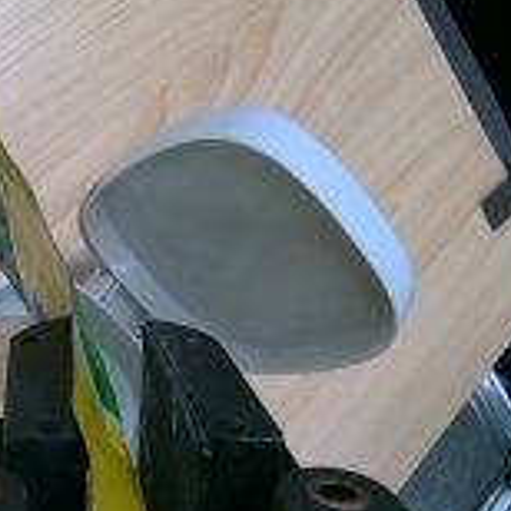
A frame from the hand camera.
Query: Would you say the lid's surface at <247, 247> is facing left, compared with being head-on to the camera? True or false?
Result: True.
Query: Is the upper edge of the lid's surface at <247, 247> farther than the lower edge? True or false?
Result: False.
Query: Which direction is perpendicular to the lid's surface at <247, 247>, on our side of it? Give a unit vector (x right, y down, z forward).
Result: [-0.44, 0.70, -0.57]
